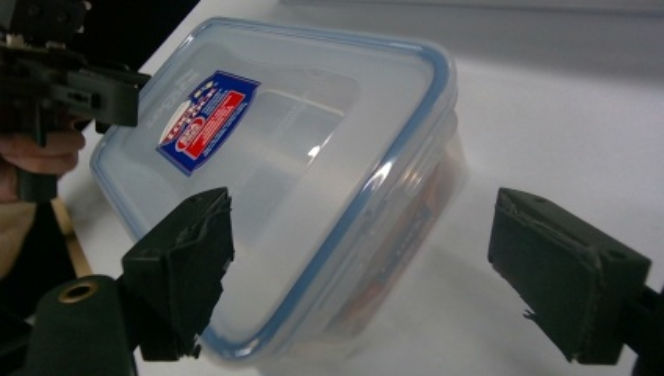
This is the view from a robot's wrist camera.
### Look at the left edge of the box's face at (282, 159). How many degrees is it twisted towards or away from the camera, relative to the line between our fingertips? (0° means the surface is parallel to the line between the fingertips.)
away by 28 degrees

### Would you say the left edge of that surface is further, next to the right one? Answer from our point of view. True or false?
true

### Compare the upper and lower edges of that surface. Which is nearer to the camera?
lower

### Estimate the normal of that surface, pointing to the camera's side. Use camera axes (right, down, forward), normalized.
x=-0.46, y=-0.41, z=-0.79

